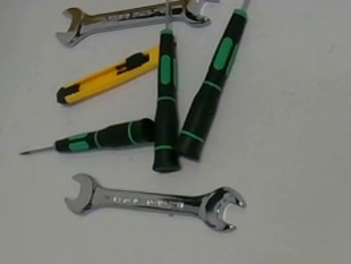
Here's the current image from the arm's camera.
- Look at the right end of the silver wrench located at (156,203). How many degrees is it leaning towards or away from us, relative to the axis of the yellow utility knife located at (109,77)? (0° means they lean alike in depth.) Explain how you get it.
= Ends: right (245,212); left (65,193)
Axis, left to right (right, down, forward): x=0.81, y=0.01, z=-0.59
Other ends: right (161,54); left (58,101)
Other axis, left to right: x=0.84, y=-0.28, z=-0.47
Result: towards us by 6 degrees
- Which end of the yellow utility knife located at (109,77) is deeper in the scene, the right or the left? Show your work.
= Ends: right (161,54); left (58,101)
Axis, left to right (right, down, forward): x=0.84, y=-0.28, z=-0.47
Result: the left end
